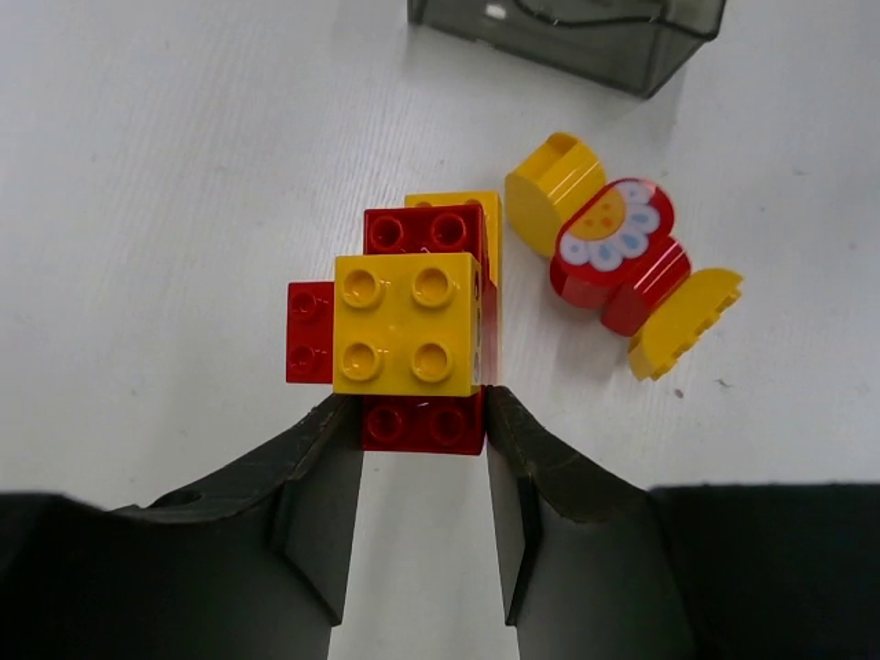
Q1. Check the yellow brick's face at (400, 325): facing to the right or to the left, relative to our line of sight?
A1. Left.

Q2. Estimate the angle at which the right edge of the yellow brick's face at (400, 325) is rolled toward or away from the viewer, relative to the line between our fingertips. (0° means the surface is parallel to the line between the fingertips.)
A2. Toward by 8 degrees.

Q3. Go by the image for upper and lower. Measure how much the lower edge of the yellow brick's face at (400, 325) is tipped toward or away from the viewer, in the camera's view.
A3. Toward by 5 degrees.

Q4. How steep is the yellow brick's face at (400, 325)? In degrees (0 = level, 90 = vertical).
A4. 13 degrees.

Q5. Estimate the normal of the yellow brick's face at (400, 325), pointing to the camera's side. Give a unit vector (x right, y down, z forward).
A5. (-0.15, -0.08, -0.99)

